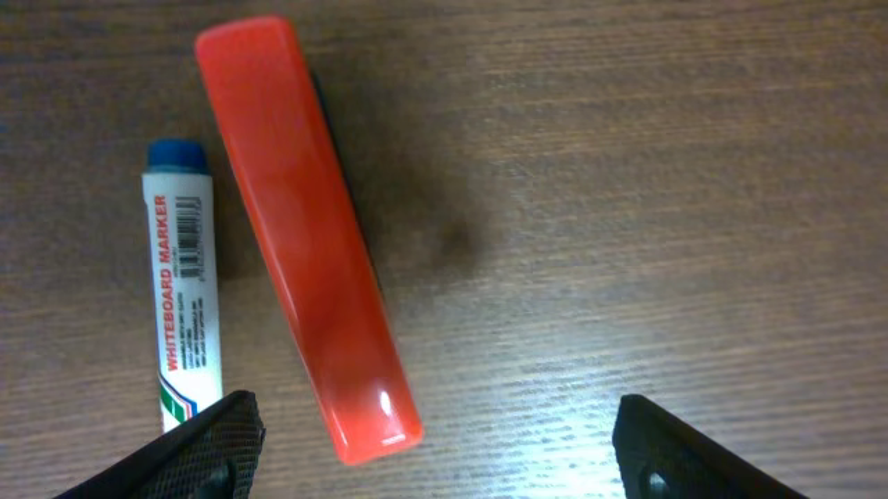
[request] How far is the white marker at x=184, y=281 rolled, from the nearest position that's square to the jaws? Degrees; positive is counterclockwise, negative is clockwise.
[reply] 1
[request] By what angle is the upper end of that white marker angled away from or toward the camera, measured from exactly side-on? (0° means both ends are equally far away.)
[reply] 9 degrees toward.
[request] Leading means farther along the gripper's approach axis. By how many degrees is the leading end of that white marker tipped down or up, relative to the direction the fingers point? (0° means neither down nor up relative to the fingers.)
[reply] 71 degrees up.
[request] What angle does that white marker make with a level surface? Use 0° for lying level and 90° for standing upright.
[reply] 1 degree.
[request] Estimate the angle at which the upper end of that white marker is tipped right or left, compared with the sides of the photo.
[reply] 4 degrees left.
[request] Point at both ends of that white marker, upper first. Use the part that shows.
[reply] x=174, y=139 and x=195, y=425
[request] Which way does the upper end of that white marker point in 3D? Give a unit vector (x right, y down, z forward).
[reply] [-0.01, -0.99, -0.11]
